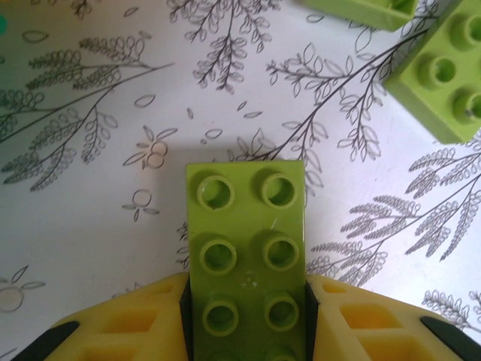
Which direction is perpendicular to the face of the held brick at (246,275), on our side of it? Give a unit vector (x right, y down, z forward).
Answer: [0.04, 0.04, -1.00]
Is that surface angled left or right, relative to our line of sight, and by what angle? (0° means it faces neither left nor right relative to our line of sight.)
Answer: Right by 3°.
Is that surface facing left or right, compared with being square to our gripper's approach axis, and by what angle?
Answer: Right by 4°.
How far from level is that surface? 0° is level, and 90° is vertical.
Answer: 3°.
